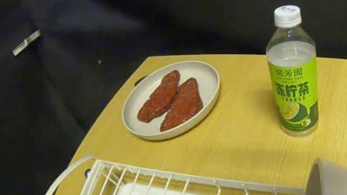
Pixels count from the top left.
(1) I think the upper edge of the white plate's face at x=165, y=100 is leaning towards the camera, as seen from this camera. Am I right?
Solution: No.
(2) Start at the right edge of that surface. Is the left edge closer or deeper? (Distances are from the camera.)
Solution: Deeper.
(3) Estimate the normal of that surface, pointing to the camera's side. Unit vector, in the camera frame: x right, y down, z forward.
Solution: [-0.45, -0.66, -0.60]
